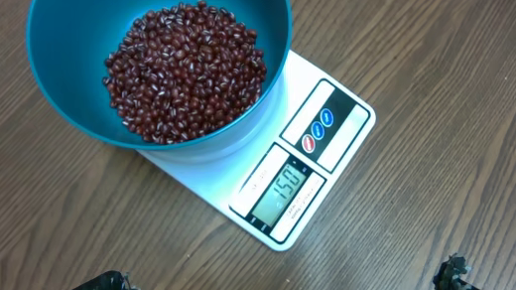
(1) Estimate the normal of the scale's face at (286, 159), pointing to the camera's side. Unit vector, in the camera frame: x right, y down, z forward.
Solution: [0.03, -0.21, -0.98]
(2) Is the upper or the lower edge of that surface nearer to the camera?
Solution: the lower edge
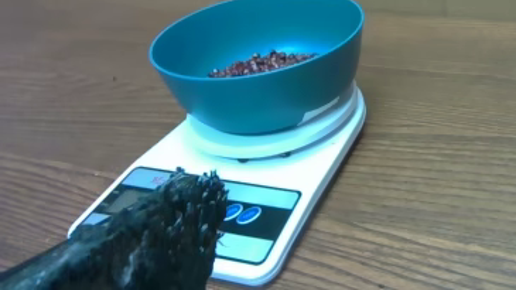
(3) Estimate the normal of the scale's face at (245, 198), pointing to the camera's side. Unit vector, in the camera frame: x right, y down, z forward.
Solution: [-0.26, -0.73, -0.64]
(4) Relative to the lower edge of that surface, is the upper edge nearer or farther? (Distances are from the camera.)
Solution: farther
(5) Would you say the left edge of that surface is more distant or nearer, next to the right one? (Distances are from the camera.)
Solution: more distant
